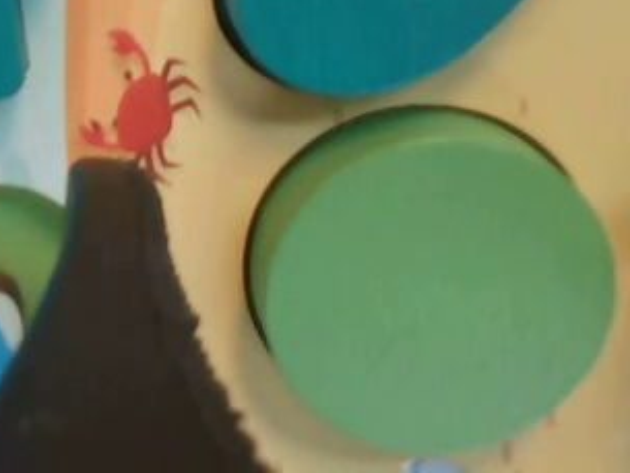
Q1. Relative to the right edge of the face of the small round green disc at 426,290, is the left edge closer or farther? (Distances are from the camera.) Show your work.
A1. Normal (right, down, forward): [0.16, 0.37, -0.92]
Result: closer

